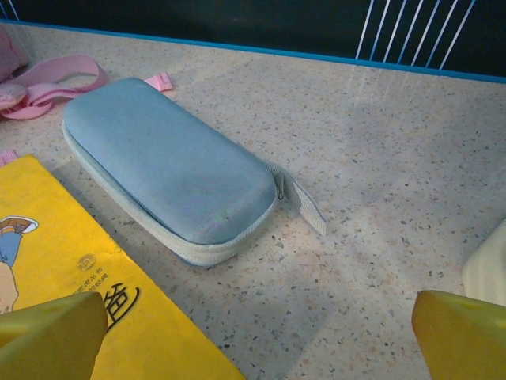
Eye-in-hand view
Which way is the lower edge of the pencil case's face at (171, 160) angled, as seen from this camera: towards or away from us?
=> towards us
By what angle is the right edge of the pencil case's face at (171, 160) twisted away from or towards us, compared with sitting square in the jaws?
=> 2° away from us
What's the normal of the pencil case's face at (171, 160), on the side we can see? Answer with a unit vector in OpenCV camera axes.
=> x=0.03, y=-0.61, z=-0.79
